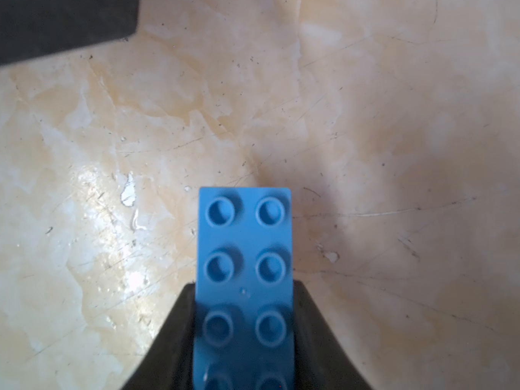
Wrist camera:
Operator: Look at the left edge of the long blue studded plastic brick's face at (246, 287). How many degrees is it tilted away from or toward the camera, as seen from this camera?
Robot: 1° toward the camera
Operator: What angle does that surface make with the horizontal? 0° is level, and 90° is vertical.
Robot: 7°
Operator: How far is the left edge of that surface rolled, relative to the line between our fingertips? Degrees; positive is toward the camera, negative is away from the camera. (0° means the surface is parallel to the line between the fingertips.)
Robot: 0
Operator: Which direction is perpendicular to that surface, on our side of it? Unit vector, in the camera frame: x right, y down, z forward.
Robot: (0.07, -0.09, -0.99)
